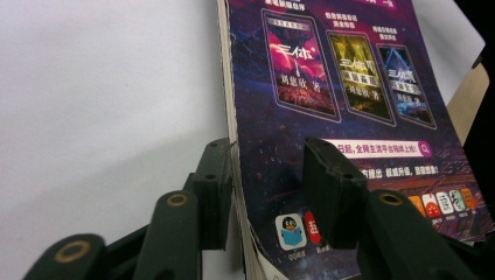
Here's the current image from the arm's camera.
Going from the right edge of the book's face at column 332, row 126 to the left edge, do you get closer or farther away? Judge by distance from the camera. Closer
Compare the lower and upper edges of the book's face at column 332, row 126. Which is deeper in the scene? The upper edge
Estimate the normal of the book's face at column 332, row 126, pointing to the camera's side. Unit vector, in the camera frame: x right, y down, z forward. [0.33, -0.33, -0.89]
